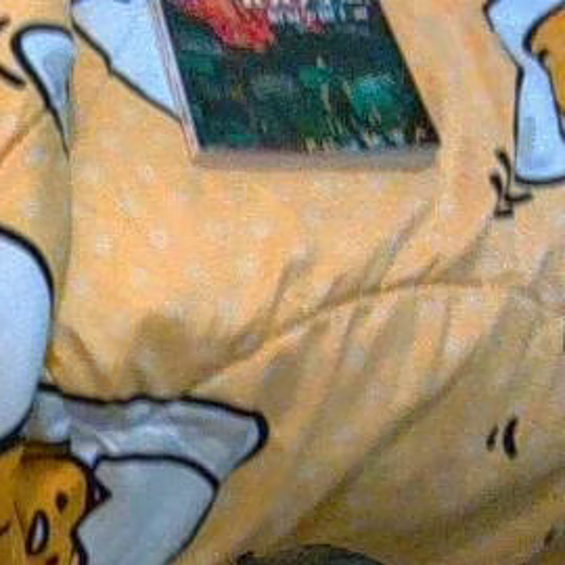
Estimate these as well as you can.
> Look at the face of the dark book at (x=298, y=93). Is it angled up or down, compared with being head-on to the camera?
Up
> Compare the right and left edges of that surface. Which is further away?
Right
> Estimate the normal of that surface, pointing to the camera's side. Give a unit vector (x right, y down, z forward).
[0.40, -0.58, -0.71]
